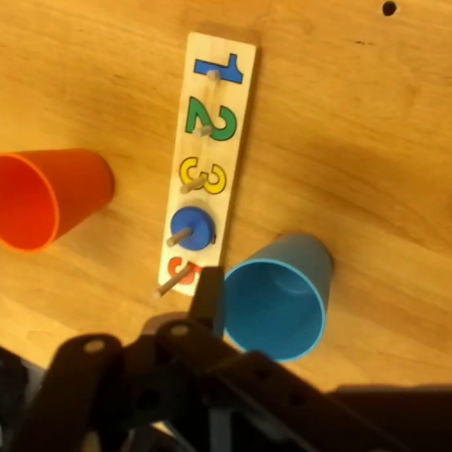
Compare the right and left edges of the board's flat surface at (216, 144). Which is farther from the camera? left
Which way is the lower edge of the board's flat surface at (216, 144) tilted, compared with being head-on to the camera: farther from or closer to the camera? farther
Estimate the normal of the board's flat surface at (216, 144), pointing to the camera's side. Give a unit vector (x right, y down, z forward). (-0.37, 0.30, -0.88)
